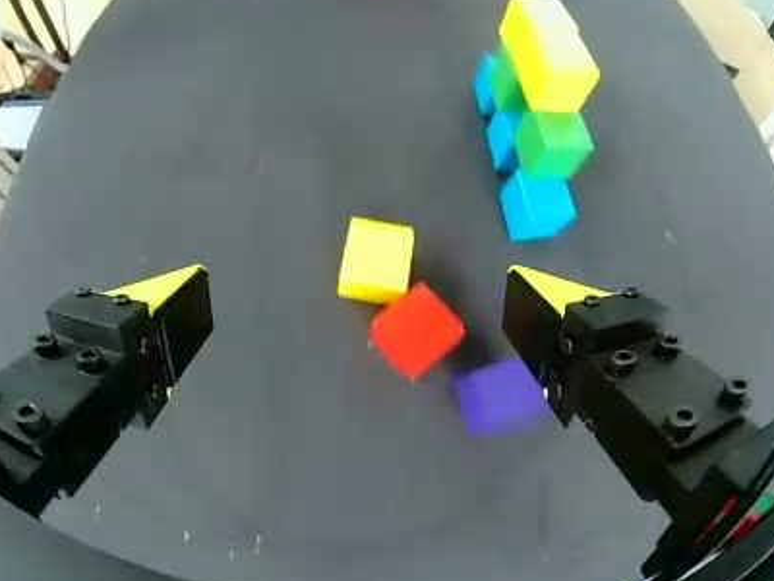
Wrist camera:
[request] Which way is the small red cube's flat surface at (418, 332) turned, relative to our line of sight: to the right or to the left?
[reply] Right.
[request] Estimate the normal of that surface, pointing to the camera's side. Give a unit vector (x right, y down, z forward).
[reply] (0.10, -0.24, -0.96)
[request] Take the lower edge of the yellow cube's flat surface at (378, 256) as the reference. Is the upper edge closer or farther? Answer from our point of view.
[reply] Farther.
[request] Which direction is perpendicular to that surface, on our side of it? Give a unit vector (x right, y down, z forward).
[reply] (0.10, -0.23, -0.97)
